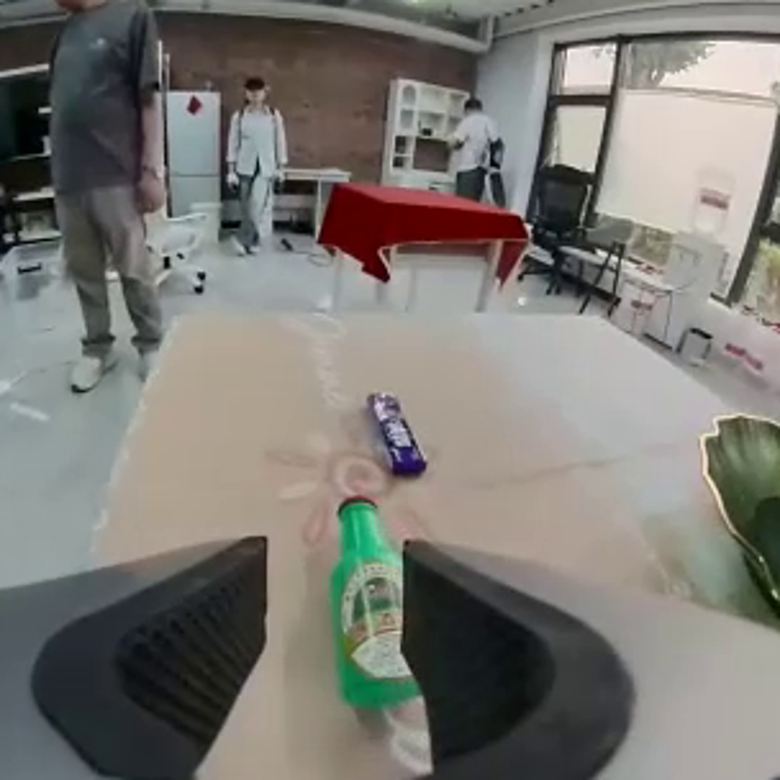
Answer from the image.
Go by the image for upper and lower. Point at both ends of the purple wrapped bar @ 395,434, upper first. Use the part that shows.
377,392 and 413,478
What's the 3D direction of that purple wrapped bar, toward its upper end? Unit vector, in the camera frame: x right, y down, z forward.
(-0.28, -0.60, 0.75)
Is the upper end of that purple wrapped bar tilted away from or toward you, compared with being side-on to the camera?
Away.
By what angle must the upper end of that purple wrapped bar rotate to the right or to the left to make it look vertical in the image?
Turn it 23° right.
